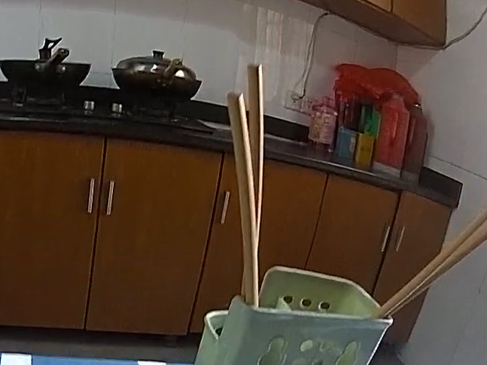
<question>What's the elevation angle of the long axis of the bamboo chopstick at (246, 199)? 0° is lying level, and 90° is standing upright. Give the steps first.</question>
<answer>Ends: upper (234, 93); lower (251, 306)
Axis, lower to upper (right, down, forward): [-0.05, -0.88, -0.47]
Up: [0.23, -0.96, -0.15]
Result: 65°</answer>
